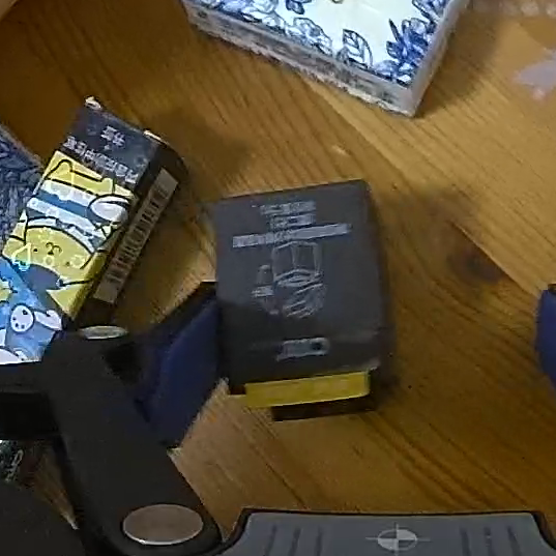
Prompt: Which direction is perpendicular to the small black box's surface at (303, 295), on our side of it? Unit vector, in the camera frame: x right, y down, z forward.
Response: (-0.24, -0.25, -0.94)

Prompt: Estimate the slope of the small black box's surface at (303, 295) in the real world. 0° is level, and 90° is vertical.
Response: 7°

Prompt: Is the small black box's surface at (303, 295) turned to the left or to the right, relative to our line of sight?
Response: to the left

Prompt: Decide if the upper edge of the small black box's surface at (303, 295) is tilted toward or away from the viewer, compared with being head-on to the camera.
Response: away from the viewer

